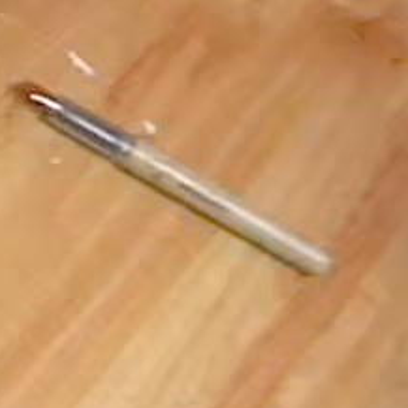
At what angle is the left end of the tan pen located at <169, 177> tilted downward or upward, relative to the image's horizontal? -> 31 degrees up
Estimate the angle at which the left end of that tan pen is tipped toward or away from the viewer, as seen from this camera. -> 14 degrees toward
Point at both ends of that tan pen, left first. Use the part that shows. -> <20, 88> and <328, 271>
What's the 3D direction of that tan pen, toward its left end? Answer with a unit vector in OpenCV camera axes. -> [-0.84, -0.48, -0.27]
